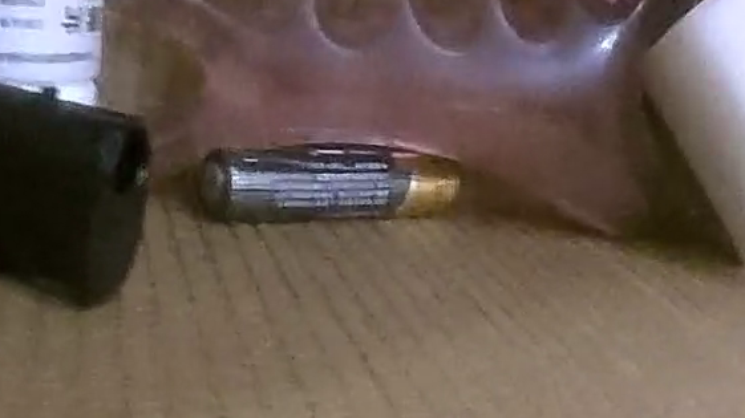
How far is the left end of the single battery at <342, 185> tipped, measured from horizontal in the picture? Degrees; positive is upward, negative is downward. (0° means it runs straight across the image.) 0
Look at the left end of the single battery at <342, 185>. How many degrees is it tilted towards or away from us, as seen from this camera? Towards us by 30 degrees.
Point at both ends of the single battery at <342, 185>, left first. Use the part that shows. <195, 183> and <489, 184>
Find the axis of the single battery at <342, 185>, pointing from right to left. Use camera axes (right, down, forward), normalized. (-0.85, 0.00, -0.52)
